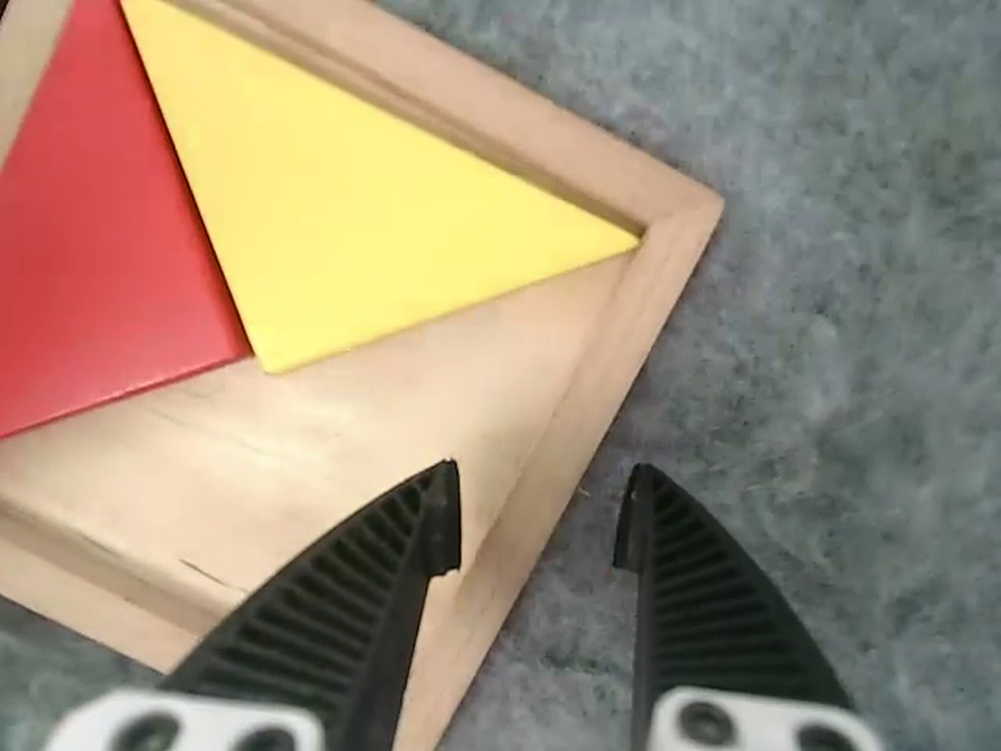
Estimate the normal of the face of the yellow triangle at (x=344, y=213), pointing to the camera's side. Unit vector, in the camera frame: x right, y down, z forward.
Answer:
[-0.01, 0.08, -1.00]
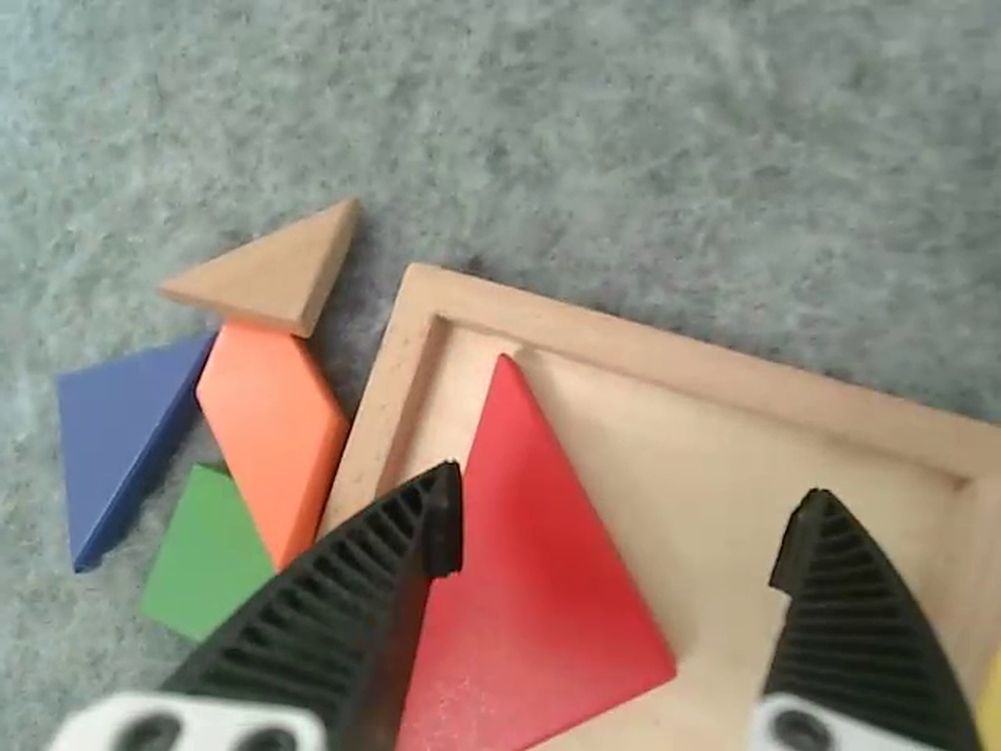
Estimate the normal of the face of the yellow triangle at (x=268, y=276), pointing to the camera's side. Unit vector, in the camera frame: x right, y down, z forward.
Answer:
[-0.11, -0.35, -0.93]
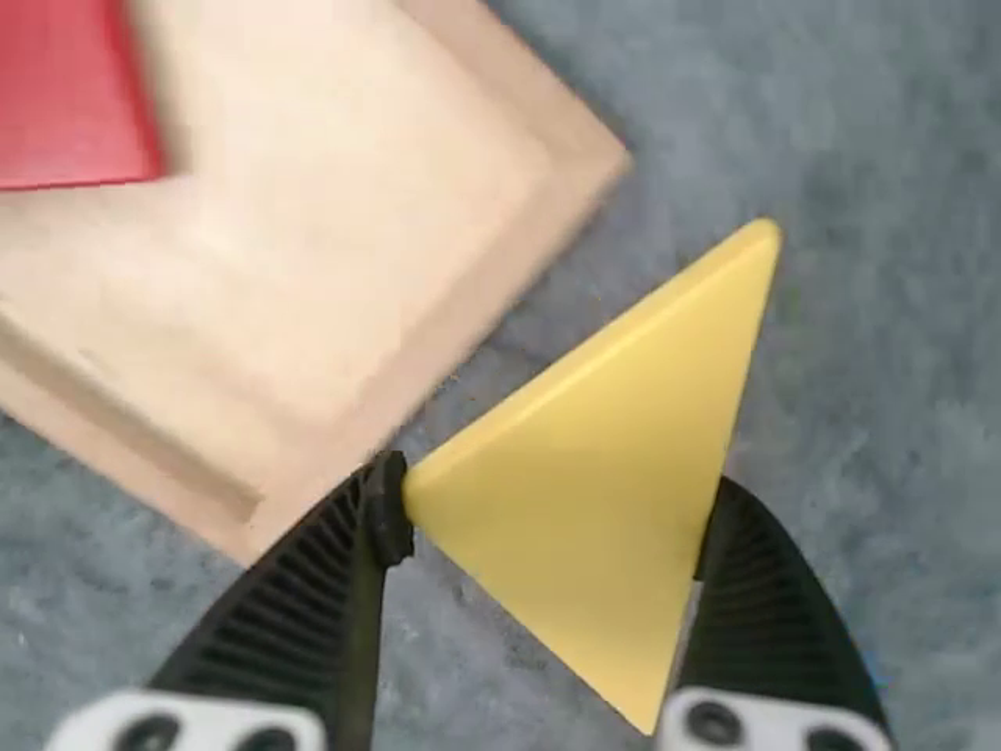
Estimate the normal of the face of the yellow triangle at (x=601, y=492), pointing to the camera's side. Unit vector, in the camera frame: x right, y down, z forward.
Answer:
[0.01, 0.41, -0.91]
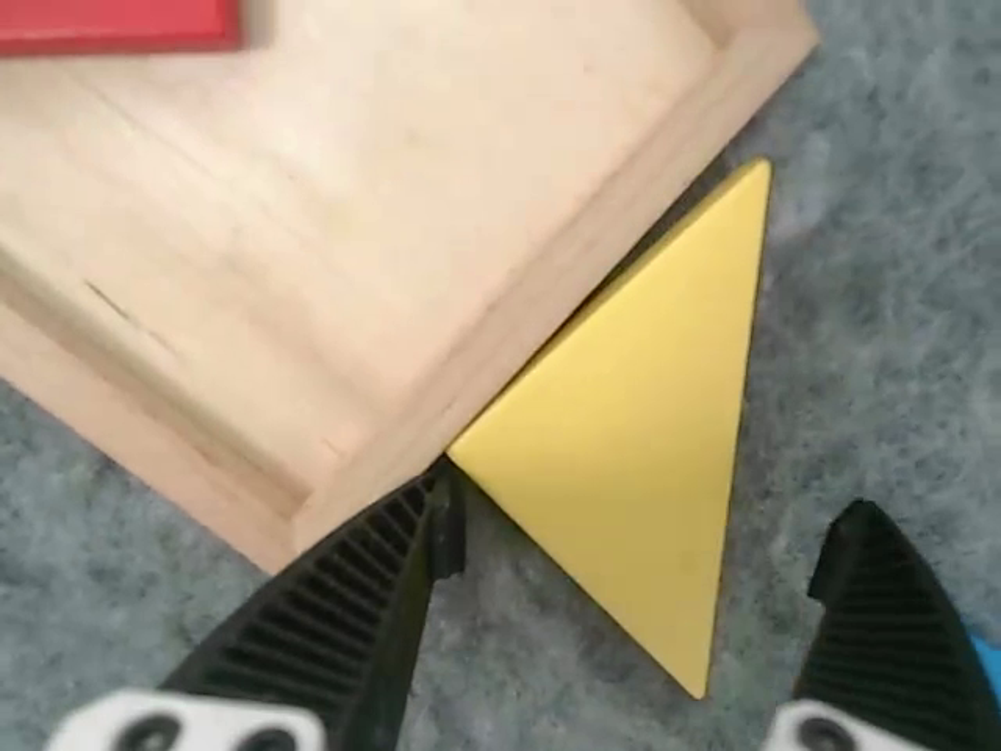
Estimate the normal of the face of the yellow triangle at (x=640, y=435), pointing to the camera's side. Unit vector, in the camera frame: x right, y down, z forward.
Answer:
[0.10, 0.15, -0.98]
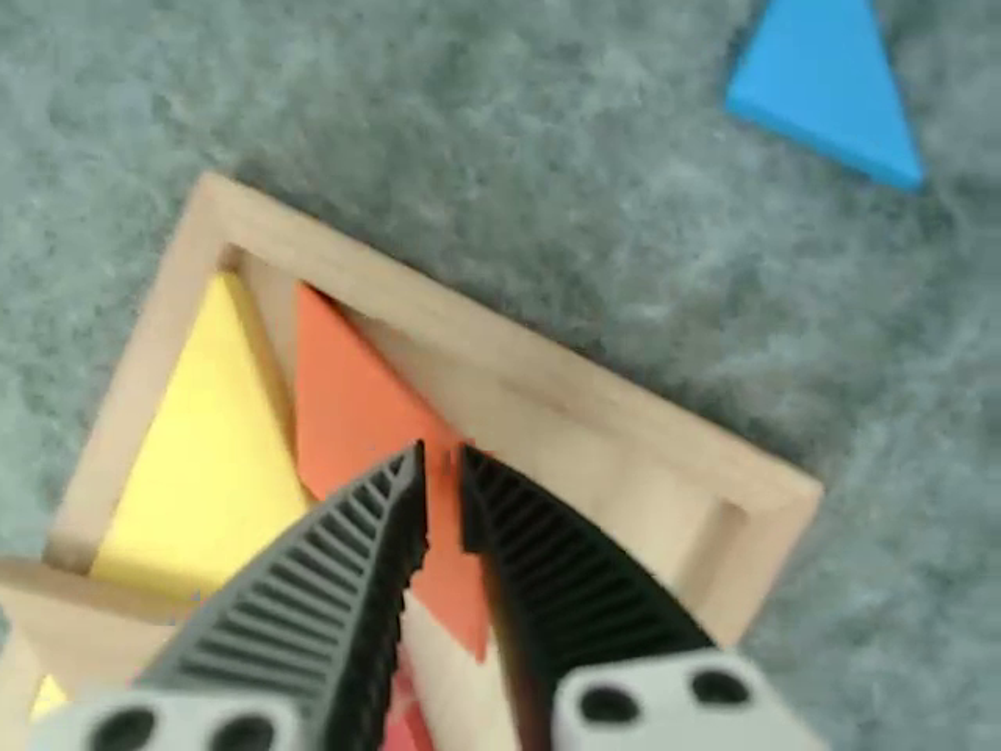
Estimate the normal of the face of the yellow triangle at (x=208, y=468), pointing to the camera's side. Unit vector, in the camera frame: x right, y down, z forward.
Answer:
[-0.06, 0.16, -0.98]
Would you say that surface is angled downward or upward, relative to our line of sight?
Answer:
down
